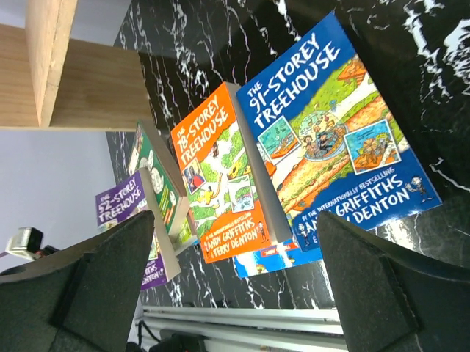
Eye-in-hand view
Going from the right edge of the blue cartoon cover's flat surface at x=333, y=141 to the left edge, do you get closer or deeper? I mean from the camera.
Deeper.
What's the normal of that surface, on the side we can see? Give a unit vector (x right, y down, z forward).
x=-0.63, y=0.01, z=-0.78
